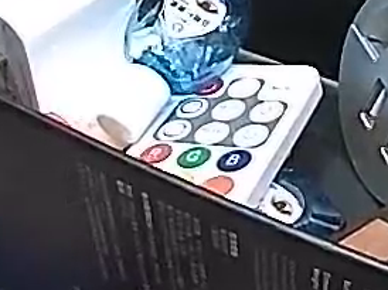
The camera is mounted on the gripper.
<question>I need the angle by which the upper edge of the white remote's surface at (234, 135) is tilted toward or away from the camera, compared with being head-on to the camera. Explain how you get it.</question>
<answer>Normal (right, down, forward): x=-0.27, y=-0.78, z=-0.56
Result: Away by 54 degrees.</answer>
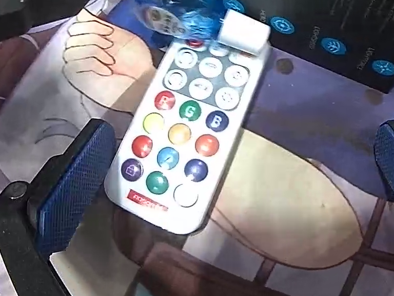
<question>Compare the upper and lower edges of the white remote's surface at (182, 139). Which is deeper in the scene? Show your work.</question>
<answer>Normal (right, down, forward): x=-0.15, y=-0.20, z=-0.97
Result: Upper.</answer>
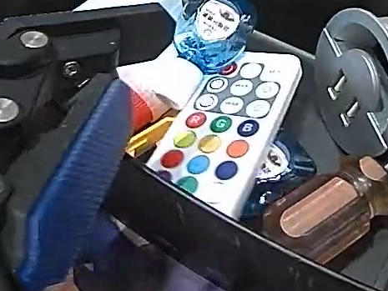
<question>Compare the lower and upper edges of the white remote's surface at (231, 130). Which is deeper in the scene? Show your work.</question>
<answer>Normal (right, down, forward): x=-0.31, y=-0.58, z=-0.75
Result: Upper.</answer>
